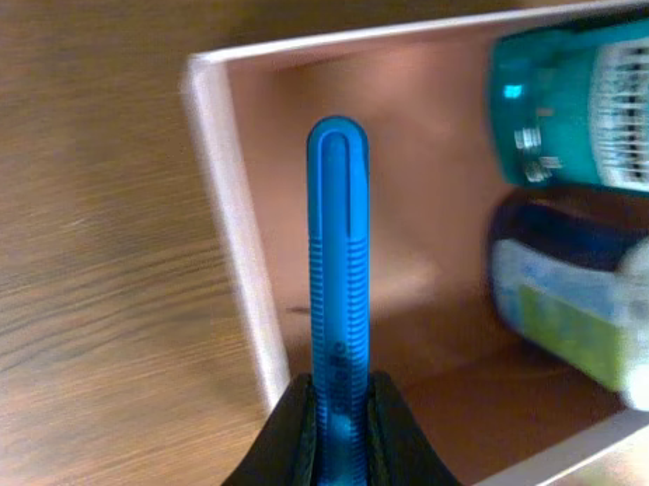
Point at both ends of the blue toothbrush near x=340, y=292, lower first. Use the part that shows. x=340, y=485 and x=340, y=116
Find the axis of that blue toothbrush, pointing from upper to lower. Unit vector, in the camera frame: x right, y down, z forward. x=0.00, y=0.99, z=0.14
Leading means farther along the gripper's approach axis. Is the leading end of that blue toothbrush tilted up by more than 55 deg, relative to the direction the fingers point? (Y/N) Y
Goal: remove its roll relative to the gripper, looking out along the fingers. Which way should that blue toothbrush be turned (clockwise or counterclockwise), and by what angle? 0 deg
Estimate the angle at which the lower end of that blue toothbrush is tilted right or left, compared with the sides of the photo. 0 deg
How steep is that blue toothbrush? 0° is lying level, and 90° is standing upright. 7 deg
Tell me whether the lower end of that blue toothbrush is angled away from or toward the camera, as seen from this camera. Away from the camera
